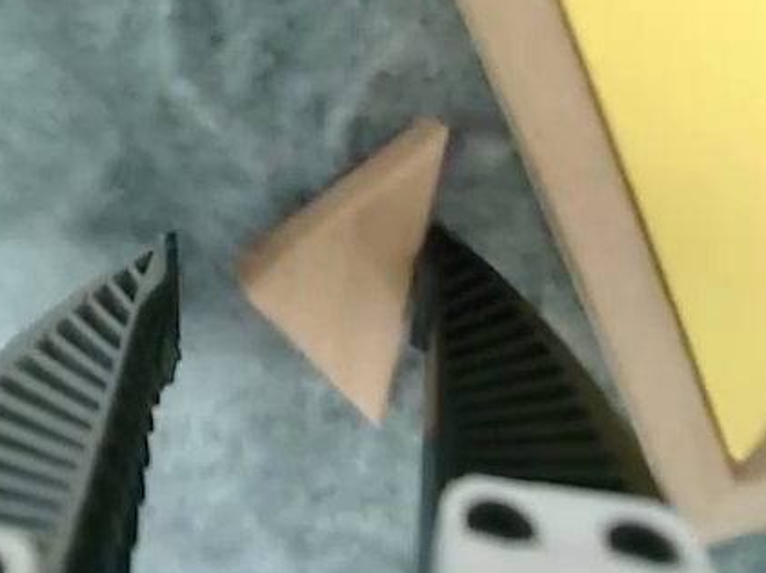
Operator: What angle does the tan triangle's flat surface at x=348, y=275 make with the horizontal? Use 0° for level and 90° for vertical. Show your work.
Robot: Normal (right, down, forward): (0.28, 0.53, -0.80)
Up: (0.10, 0.50, -0.86)
Result: 11°.
